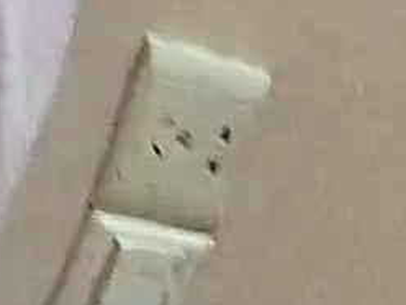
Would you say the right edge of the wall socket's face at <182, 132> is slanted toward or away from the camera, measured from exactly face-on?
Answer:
away
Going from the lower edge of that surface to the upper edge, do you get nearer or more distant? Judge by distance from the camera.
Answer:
nearer
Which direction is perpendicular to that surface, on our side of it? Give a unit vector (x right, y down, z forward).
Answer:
[0.61, 0.38, -0.70]
